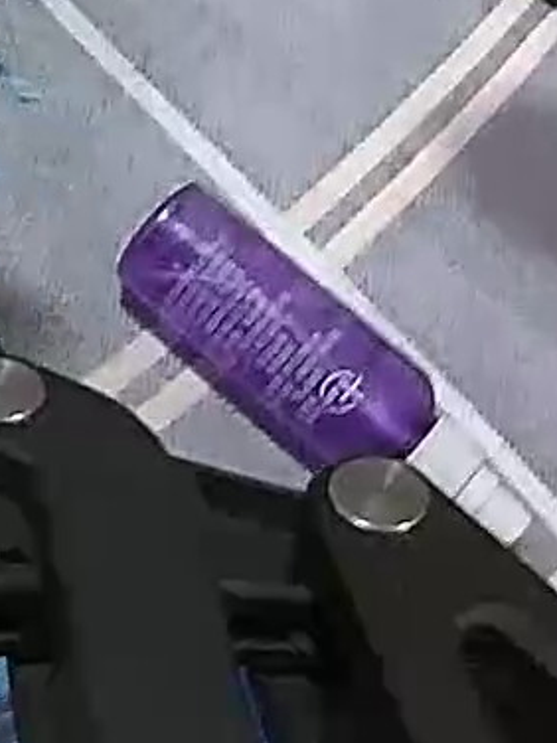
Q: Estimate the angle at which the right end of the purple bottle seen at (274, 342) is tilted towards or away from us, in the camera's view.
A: 4° towards us
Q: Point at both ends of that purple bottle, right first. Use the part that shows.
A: (408, 459) and (140, 223)
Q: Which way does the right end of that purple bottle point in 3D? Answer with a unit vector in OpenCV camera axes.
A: (0.74, 0.67, -0.05)
